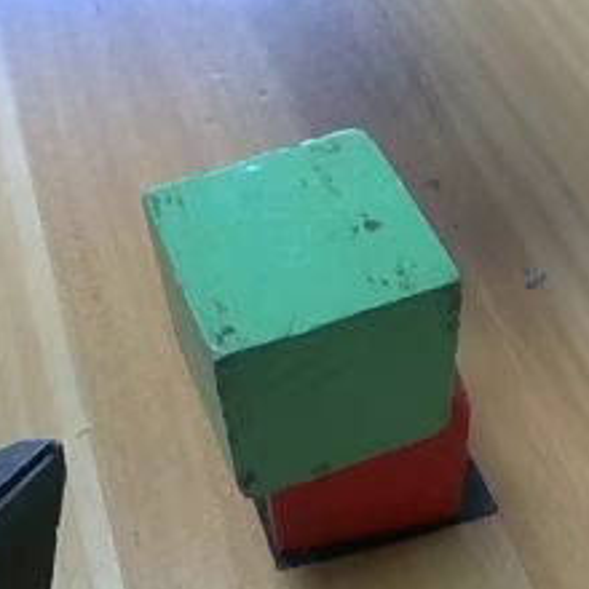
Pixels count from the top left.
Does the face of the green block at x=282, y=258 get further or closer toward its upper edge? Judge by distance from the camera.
Further.

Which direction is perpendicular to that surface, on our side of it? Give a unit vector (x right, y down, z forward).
(-0.05, -0.67, -0.74)

